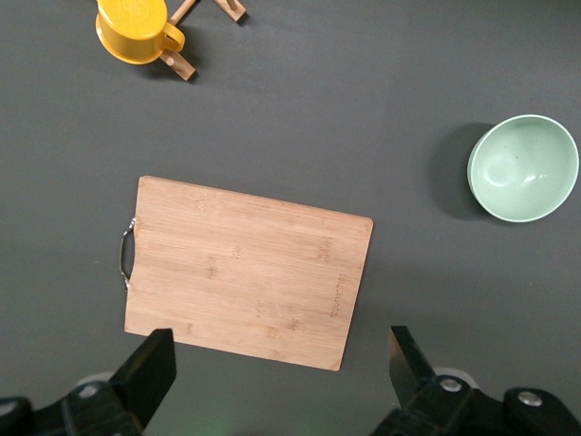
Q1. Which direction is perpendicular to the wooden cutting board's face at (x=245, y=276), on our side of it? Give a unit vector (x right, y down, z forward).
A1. [-0.06, 0.20, -0.98]

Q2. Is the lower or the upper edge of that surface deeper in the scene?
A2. the lower edge

